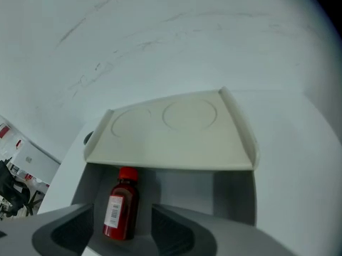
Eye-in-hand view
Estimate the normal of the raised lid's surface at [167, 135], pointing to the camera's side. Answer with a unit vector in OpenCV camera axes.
[-0.16, -0.69, -0.71]
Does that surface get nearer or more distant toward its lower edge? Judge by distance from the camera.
Nearer
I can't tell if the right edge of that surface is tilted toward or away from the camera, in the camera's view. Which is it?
Toward
